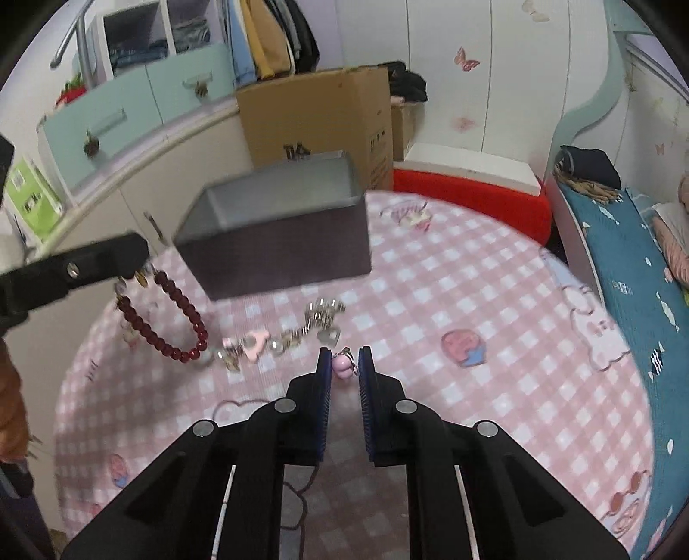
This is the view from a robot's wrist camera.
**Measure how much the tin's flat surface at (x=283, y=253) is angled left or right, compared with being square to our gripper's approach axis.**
Right by 8°

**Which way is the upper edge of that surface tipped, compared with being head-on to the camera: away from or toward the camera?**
Toward

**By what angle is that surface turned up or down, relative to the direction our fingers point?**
Down by 33°

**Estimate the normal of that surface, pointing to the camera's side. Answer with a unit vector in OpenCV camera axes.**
[0.12, 0.71, -0.69]

